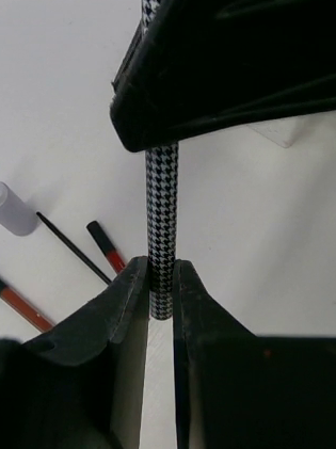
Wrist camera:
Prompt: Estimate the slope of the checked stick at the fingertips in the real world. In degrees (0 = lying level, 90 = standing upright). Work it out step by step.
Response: Ends: lower [161, 320]; upper [163, 143]
Axis, upper to lower (right, down, forward): x=-0.02, y=0.82, z=0.58
Up: x=-0.07, y=-0.30, z=-0.95
Result: 53°

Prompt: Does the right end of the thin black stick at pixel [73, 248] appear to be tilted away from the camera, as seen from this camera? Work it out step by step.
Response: Ends: right [108, 282]; left [36, 212]
Axis, left to right (right, down, forward): x=0.73, y=0.64, z=-0.25
Result: no

